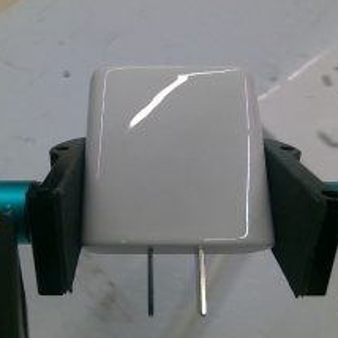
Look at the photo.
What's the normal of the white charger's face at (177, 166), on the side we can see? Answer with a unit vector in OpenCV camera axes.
x=0.03, y=-0.29, z=-0.96
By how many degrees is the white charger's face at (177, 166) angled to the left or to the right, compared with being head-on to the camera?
3 deg right
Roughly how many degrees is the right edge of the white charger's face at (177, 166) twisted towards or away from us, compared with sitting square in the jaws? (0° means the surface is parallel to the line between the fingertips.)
3 deg towards
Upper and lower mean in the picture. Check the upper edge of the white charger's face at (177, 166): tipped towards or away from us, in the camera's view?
away
